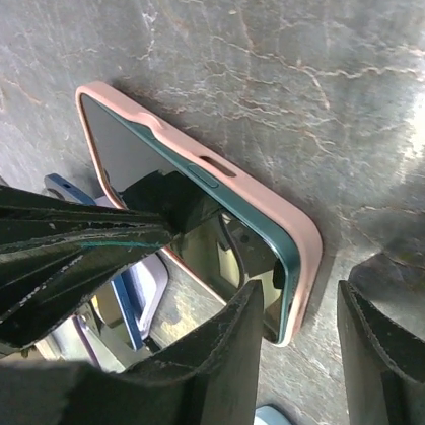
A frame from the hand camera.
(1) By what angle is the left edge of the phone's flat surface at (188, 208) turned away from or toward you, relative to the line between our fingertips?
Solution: away from me by 42 deg
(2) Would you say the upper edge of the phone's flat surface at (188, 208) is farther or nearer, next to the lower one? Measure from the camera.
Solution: nearer
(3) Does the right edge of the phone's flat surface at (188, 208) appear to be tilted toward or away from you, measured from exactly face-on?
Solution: toward me
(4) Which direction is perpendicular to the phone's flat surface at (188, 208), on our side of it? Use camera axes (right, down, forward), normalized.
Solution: [-0.78, 0.44, -0.44]
